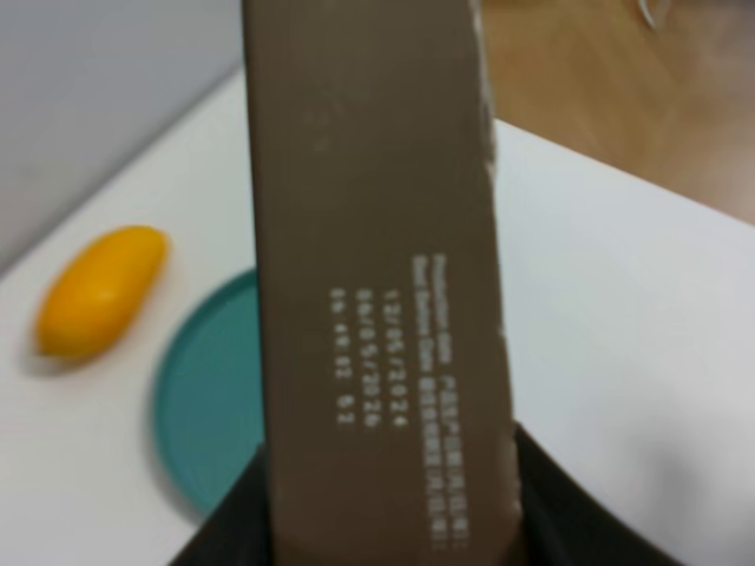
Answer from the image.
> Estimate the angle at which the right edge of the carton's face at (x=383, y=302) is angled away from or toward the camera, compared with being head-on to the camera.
0 degrees.
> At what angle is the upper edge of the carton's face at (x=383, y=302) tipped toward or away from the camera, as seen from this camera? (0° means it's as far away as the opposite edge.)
2 degrees away from the camera.
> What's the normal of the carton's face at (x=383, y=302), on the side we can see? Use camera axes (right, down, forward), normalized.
(-0.02, -0.07, -1.00)
